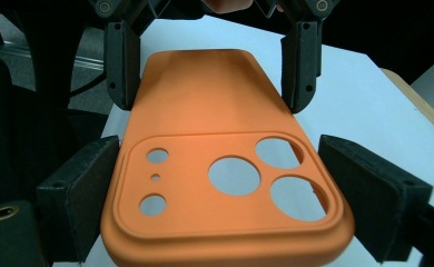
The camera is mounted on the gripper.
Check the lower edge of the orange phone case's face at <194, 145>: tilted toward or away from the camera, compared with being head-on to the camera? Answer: toward
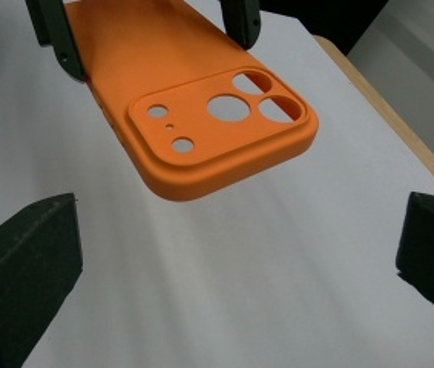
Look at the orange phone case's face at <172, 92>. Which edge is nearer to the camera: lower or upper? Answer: lower
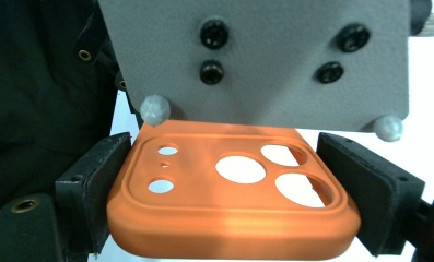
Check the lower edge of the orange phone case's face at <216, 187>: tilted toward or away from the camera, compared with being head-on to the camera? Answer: toward
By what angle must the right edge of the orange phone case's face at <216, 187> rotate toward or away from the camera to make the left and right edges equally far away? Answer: turn it toward the camera by 6°
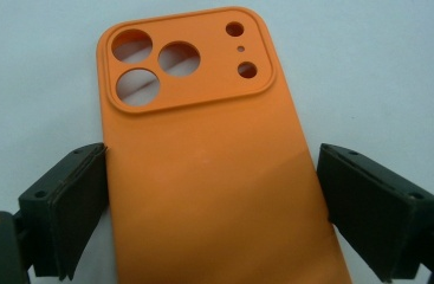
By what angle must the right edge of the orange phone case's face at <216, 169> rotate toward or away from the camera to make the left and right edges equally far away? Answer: turn it toward the camera by 7°
